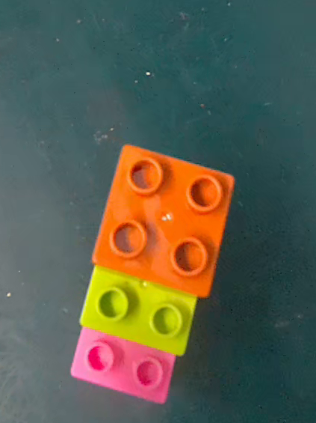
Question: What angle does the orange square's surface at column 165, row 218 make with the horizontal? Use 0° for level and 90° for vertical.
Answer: 3°

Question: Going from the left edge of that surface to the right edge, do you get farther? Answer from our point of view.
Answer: yep

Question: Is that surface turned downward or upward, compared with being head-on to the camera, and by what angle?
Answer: upward by 7°

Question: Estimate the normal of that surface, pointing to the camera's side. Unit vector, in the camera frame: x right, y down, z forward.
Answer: (0.13, -0.13, -0.98)

